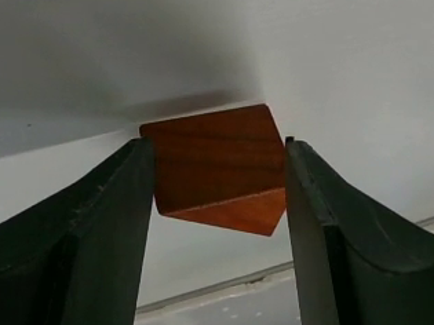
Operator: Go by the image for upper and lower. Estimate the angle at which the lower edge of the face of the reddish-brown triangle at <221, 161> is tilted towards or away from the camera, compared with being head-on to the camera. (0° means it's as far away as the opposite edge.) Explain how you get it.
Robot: Normal (right, down, forward): [0.07, -0.44, -0.90]
Result: 26 degrees towards
